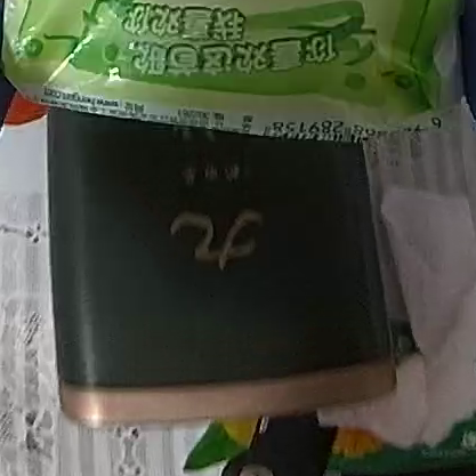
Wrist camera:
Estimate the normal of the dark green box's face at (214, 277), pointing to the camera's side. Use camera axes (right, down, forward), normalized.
x=0.10, y=-0.02, z=-0.99

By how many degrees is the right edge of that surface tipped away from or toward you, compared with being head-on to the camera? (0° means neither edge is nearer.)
4 degrees away from me.

